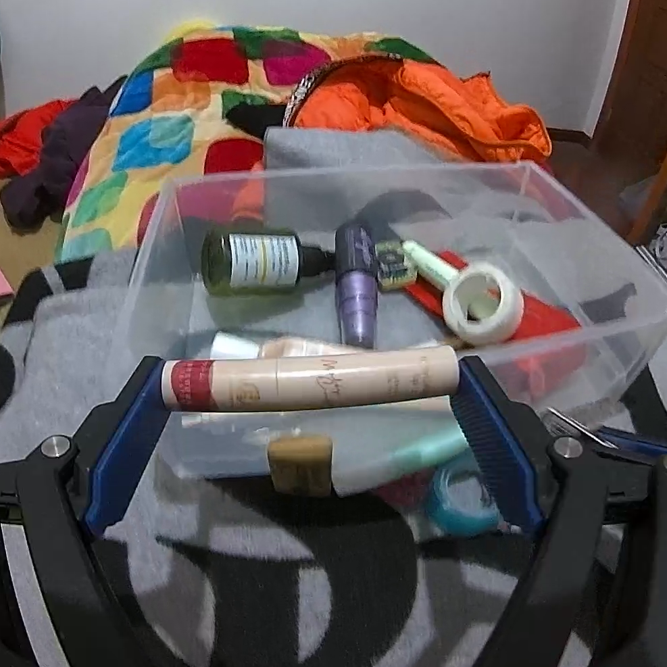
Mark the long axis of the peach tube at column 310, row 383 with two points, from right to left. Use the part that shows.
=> column 457, row 365 and column 161, row 390
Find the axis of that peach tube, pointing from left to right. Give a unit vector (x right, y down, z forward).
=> (0.99, -0.09, 0.07)
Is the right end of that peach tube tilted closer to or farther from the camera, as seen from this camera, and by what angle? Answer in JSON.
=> {"direction": "farther", "degrees": 1}
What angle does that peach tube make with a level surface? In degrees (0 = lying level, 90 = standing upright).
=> 3°
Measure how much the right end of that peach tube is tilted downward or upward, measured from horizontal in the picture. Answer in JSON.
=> {"direction": "up", "degrees": 5}
